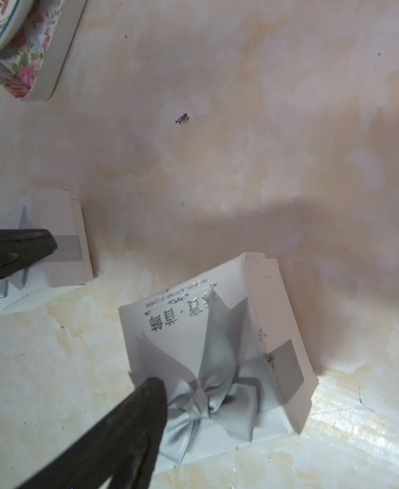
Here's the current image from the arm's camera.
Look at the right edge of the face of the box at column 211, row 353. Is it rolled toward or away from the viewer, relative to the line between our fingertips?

Toward.

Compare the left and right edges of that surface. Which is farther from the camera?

Left.

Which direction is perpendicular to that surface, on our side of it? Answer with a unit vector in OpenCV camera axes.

[-0.57, -0.13, -0.81]

